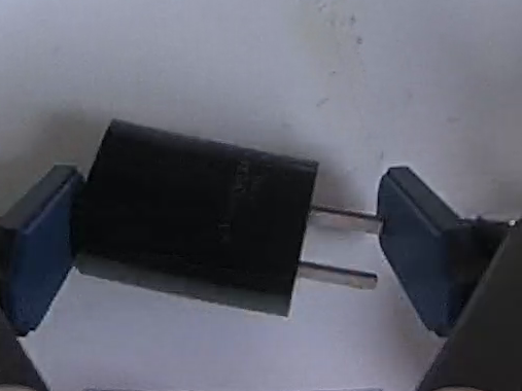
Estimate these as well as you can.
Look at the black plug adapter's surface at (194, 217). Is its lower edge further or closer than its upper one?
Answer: closer
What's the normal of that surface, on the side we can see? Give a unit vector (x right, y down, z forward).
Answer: [0.15, -0.33, -0.93]
